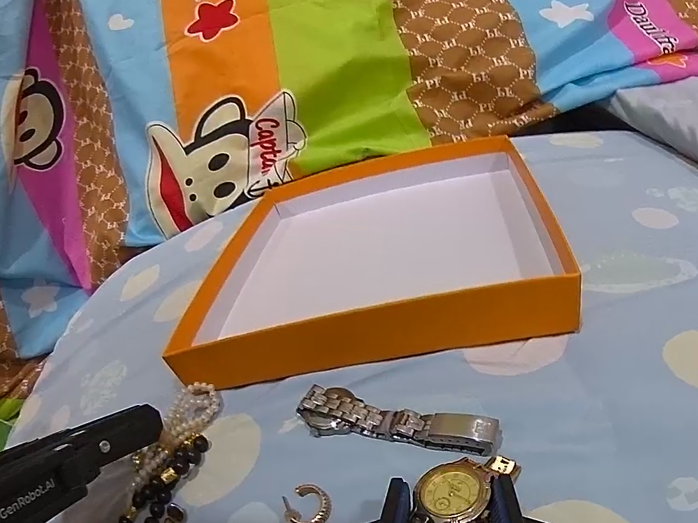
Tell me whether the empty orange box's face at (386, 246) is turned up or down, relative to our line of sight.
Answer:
up
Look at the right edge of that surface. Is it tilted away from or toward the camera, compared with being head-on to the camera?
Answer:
toward the camera
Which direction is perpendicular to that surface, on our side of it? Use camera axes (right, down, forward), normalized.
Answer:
(-0.32, -0.81, -0.49)
